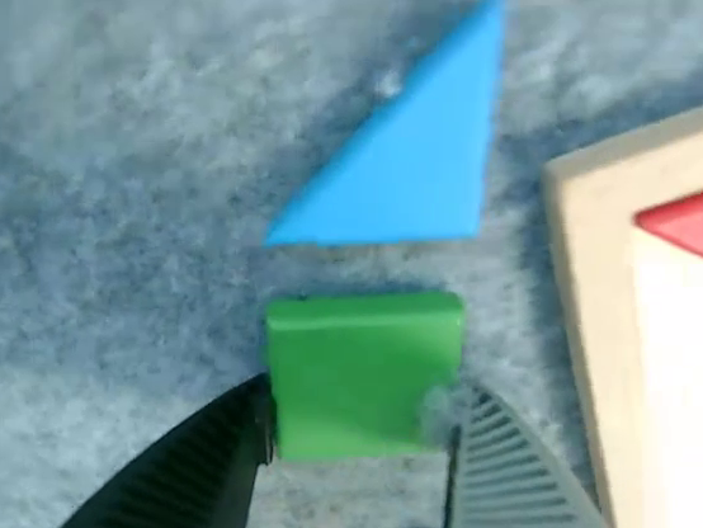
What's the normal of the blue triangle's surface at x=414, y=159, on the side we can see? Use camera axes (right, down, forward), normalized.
x=0.06, y=0.44, z=-0.90
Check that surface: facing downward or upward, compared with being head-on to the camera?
Downward
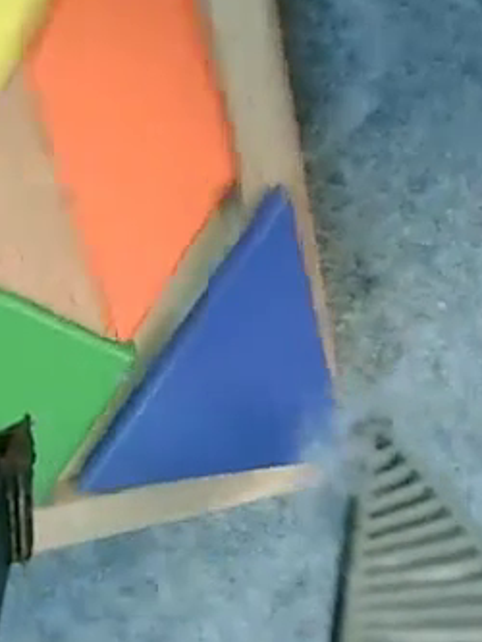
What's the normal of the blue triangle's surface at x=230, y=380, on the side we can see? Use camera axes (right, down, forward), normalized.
x=0.24, y=0.50, z=-0.83
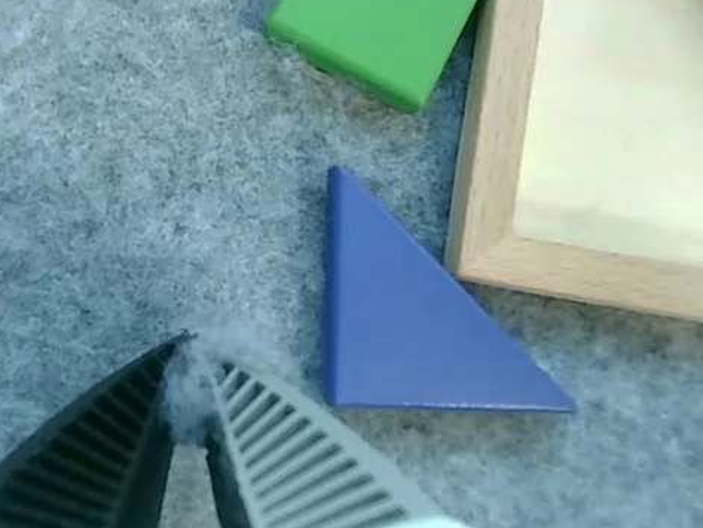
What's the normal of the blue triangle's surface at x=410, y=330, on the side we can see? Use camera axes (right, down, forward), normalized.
x=0.21, y=-0.09, z=-0.97
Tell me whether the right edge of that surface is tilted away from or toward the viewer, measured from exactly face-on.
Away from the viewer
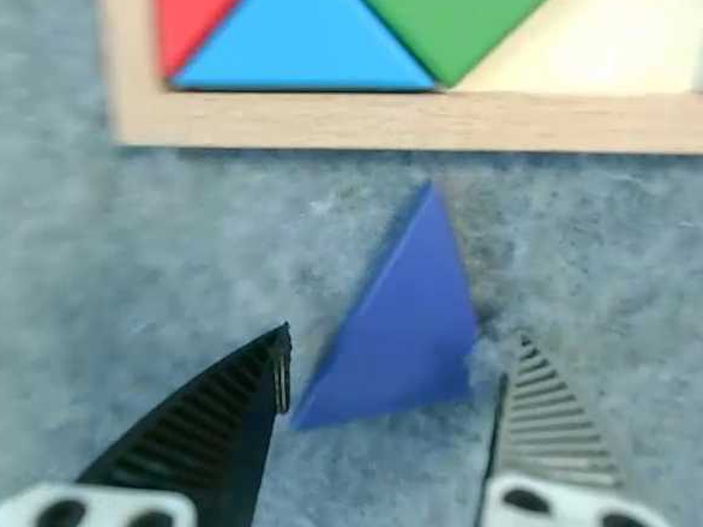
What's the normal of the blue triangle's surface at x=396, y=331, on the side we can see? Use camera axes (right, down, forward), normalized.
x=-0.06, y=0.40, z=-0.91
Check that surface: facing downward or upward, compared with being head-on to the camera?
Downward
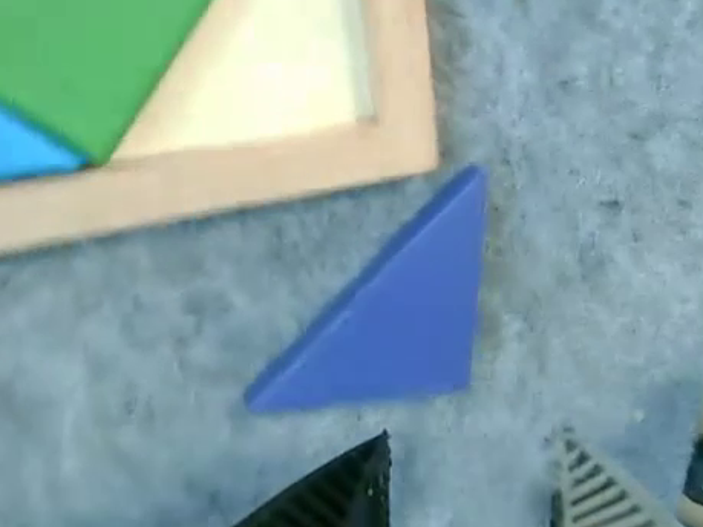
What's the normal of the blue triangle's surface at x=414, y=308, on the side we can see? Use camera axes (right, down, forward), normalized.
x=0.27, y=0.35, z=-0.90
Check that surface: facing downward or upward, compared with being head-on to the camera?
Downward
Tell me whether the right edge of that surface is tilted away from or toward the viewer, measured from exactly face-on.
Away from the viewer
